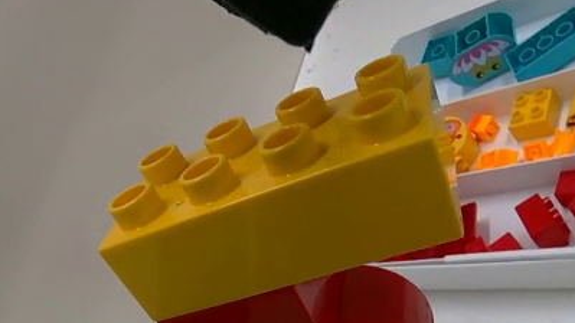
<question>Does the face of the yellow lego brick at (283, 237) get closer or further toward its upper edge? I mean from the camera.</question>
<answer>closer</answer>
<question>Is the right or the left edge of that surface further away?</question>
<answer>left</answer>
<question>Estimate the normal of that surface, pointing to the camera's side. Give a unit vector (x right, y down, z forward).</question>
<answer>(-0.18, 0.37, -0.91)</answer>
